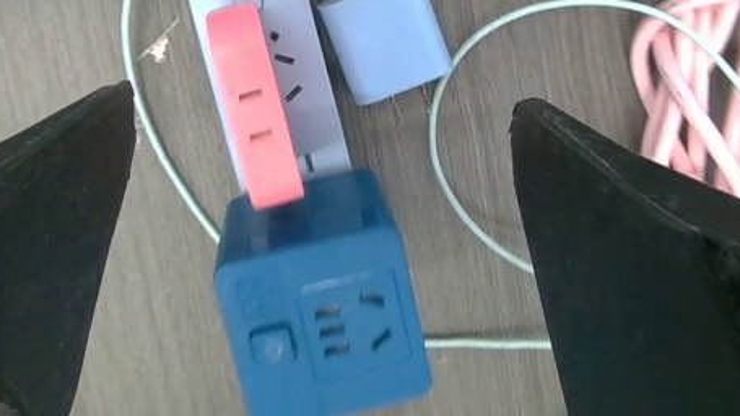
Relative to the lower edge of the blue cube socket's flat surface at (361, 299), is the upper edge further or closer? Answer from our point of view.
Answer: Closer
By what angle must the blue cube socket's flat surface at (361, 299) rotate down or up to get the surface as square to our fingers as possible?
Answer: Turn it down by 45 deg
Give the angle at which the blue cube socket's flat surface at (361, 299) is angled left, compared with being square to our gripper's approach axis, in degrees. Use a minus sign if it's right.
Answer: -7
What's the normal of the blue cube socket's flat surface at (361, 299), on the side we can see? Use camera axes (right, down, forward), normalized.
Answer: x=0.13, y=0.34, z=-0.93
